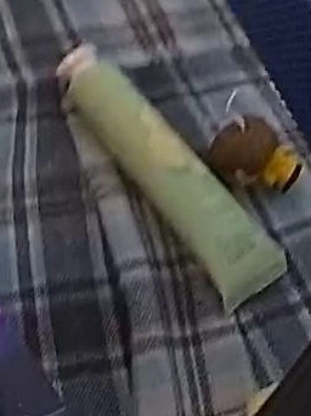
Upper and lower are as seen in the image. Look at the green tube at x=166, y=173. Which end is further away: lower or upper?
The upper end.
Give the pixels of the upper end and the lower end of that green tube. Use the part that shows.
x=65, y=54 and x=269, y=287
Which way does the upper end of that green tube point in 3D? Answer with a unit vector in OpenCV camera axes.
(-0.61, -0.77, 0.18)
